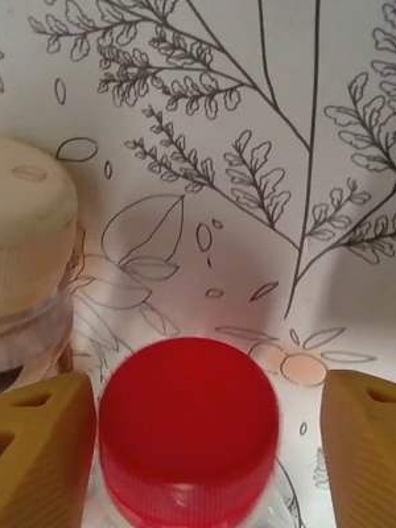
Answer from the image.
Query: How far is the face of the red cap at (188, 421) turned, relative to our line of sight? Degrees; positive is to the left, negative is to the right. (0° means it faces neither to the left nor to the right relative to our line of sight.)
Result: 5
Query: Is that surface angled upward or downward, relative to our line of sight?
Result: Up.
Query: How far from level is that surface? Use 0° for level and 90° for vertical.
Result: 80°.
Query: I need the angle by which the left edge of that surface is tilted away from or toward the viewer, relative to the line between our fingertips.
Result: 3° away.
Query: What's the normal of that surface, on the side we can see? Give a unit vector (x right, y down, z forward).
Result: (-0.07, -0.63, -0.77)
